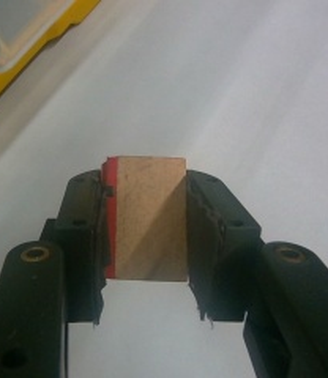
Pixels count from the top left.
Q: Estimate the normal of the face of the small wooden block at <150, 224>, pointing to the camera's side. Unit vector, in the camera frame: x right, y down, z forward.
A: [0.21, -0.01, -0.98]
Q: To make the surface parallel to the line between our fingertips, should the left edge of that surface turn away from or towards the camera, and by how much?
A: Turn it away from the camera by 3 deg.
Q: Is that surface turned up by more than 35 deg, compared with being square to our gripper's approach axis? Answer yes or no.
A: No.
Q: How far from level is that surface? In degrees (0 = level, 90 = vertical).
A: 20 deg.
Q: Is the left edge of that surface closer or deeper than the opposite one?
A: Closer.
